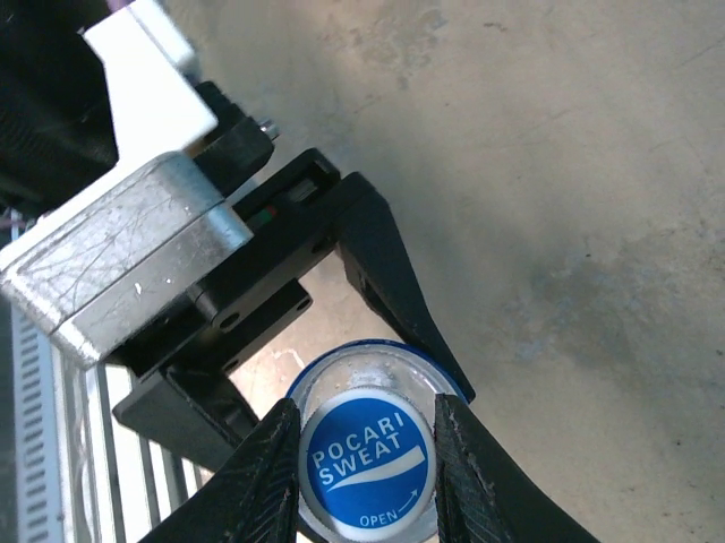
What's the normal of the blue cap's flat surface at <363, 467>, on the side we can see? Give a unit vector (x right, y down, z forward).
x=-0.04, y=-0.26, z=-0.97
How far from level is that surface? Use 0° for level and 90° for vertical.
11 deg.
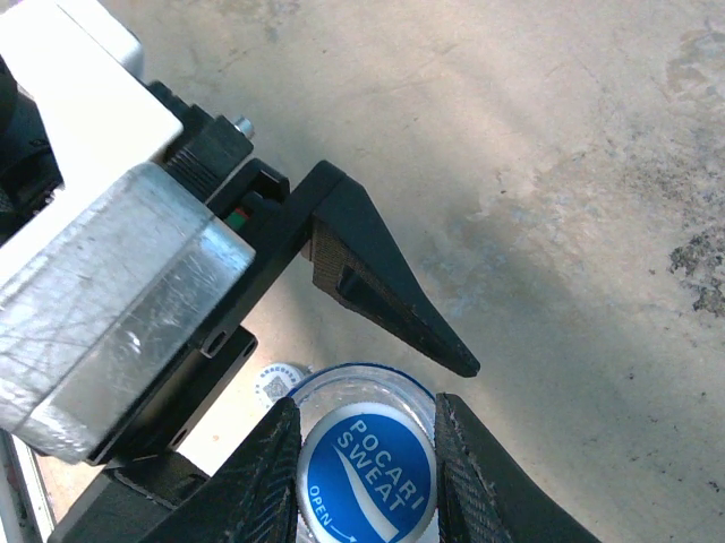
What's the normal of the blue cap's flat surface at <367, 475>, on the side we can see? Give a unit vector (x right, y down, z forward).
x=0.08, y=-0.35, z=-0.94
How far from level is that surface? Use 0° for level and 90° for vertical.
10 deg.
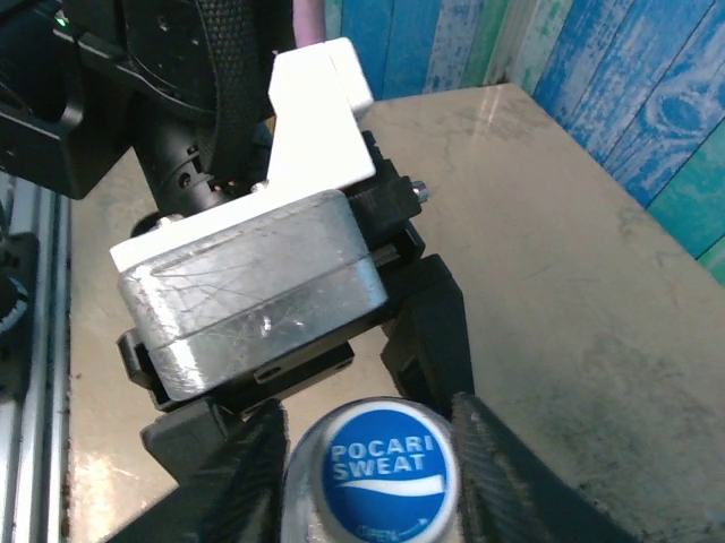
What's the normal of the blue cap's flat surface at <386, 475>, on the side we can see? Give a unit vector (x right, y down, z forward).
x=-0.05, y=-0.65, z=-0.76
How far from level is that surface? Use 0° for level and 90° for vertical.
8 deg.
